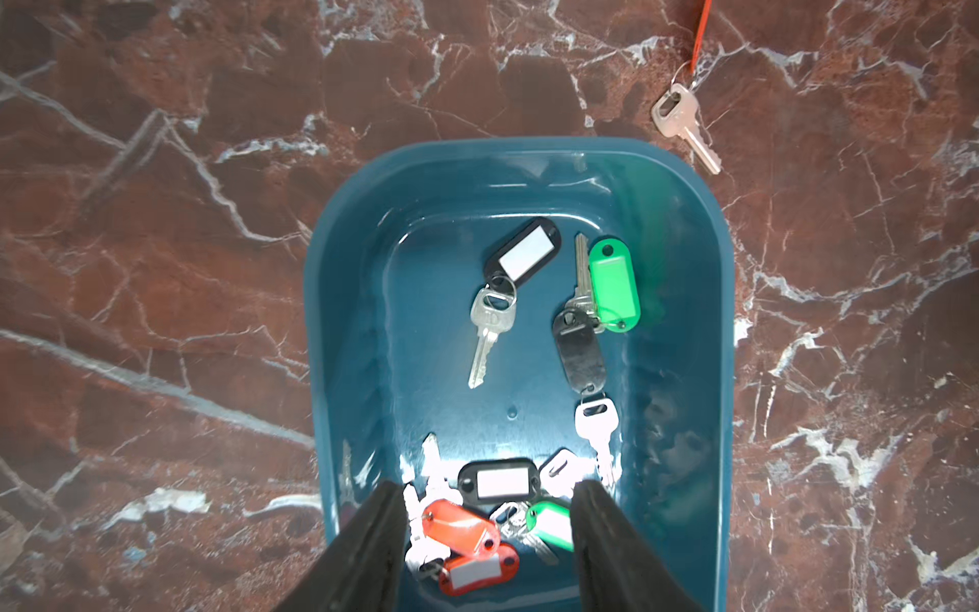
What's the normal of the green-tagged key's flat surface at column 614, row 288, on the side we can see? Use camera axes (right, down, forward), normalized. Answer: x=-0.19, y=-0.01, z=-0.98
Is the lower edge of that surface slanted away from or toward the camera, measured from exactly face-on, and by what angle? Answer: 3 deg toward the camera
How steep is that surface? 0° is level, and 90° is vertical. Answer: 19 deg
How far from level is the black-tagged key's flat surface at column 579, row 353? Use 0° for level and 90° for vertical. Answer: 9 deg
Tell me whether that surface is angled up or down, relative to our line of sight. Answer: Down
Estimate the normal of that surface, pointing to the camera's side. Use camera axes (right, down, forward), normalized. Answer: x=-0.05, y=0.13, z=-0.99
